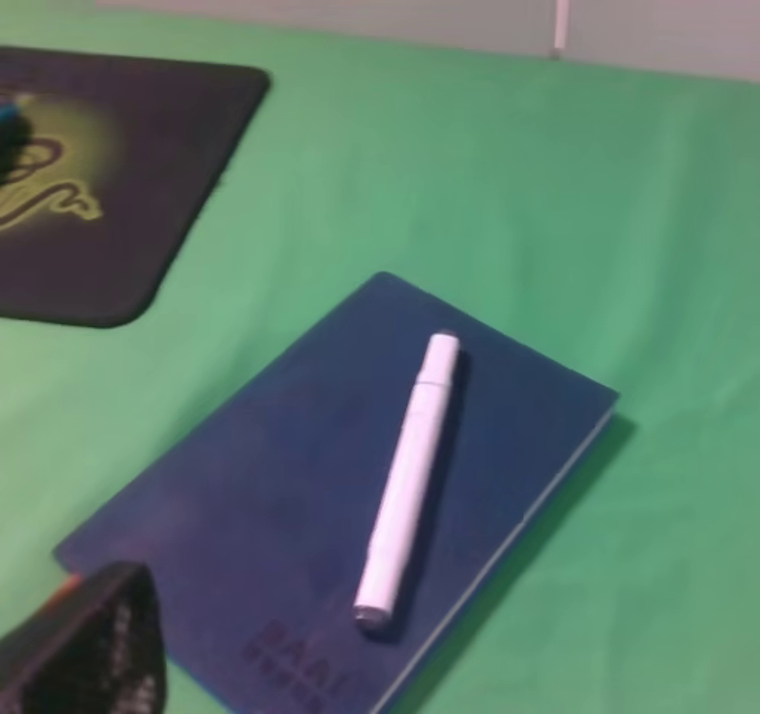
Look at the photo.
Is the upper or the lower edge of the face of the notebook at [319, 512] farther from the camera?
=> Upper
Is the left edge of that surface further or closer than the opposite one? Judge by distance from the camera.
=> Further
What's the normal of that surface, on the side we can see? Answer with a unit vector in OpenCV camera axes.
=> [-0.10, -0.65, -0.76]
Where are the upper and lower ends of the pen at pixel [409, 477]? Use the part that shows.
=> [447, 332] and [368, 631]
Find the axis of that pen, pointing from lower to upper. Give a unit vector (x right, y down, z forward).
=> [0.24, -0.77, 0.59]
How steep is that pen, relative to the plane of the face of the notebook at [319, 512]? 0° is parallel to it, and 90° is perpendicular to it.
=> 2°
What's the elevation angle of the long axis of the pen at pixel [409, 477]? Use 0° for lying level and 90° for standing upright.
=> 2°
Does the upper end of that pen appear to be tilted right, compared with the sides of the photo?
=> Yep
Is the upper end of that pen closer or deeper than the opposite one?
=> Deeper
